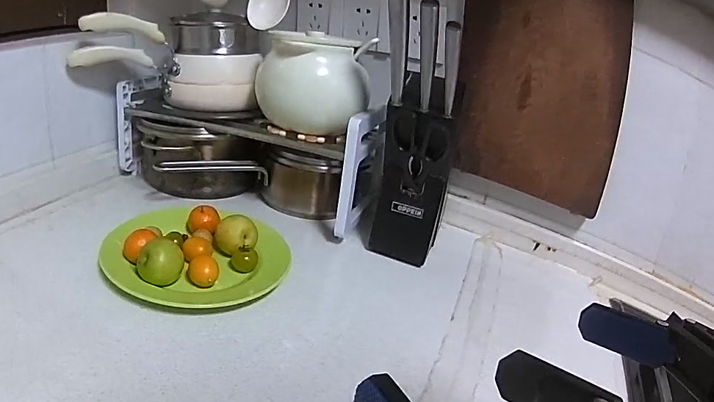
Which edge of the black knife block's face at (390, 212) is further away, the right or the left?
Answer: left
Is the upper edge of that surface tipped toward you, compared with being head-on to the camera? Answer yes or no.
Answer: yes
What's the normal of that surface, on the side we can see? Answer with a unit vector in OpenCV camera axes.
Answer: x=-0.26, y=0.18, z=-0.95
